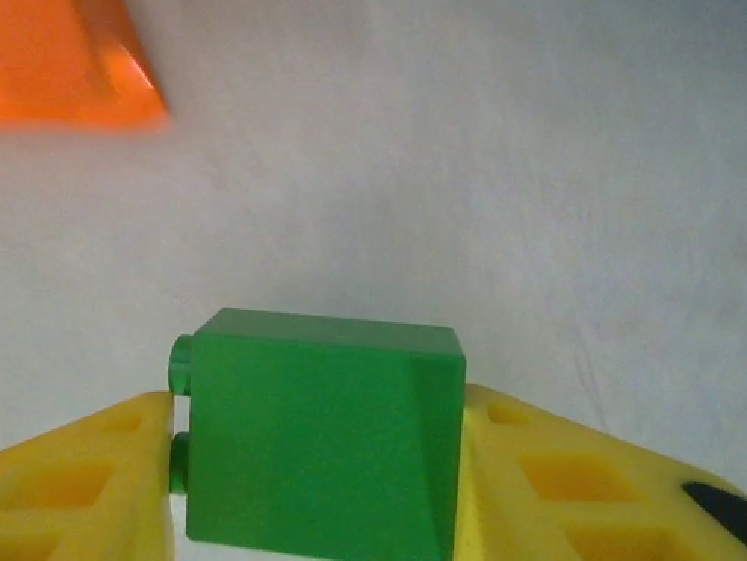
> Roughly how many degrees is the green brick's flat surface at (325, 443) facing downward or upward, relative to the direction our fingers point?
30° up
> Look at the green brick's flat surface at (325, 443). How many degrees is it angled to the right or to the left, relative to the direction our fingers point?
8° left
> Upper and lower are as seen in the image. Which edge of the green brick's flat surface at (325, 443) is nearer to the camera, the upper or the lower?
upper
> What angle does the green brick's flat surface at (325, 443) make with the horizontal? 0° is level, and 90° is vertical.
3°
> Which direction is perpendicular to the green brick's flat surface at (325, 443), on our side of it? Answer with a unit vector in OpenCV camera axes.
(-0.01, 0.07, -1.00)
